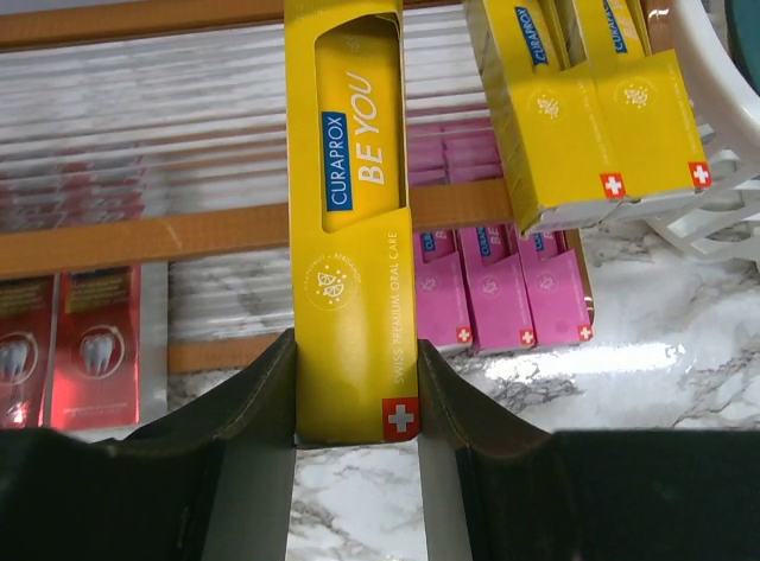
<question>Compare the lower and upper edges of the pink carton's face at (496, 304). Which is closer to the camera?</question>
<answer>Lower</answer>
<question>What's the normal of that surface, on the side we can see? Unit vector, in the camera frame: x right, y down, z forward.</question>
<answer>[-0.05, -0.27, -0.96]</answer>
